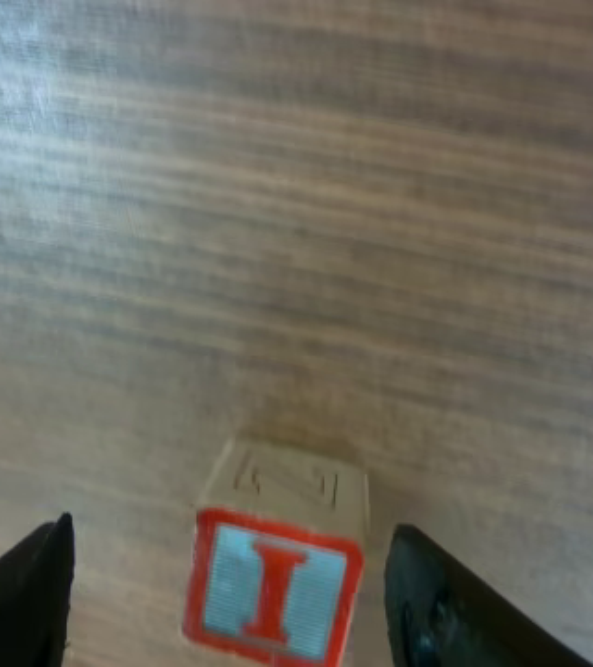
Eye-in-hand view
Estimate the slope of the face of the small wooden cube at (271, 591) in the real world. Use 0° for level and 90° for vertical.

2°

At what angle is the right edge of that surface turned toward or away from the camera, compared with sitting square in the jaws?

toward the camera by 11°

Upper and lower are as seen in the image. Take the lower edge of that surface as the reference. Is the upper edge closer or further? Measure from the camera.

closer

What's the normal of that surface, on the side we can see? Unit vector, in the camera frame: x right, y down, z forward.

[-0.08, 0.19, -0.98]

